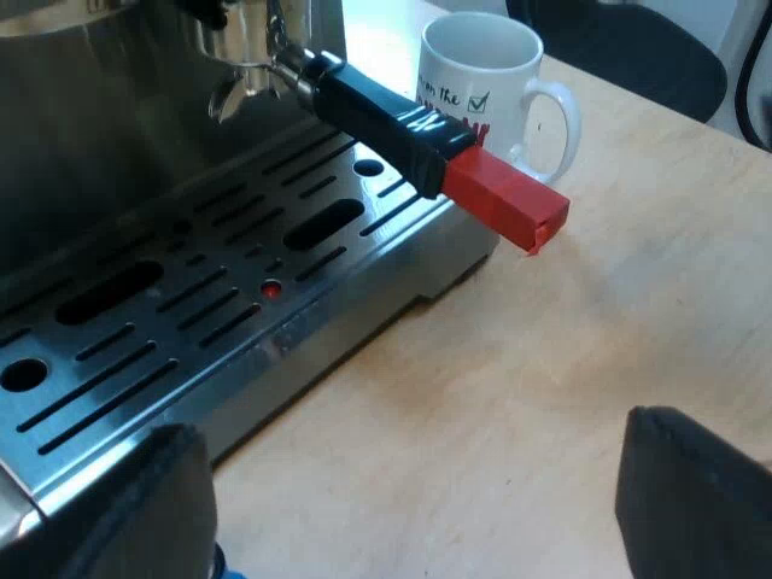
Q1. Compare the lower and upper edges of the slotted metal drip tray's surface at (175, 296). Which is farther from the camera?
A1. upper

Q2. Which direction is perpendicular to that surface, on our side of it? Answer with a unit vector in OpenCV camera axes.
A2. [0.06, -0.71, -0.70]

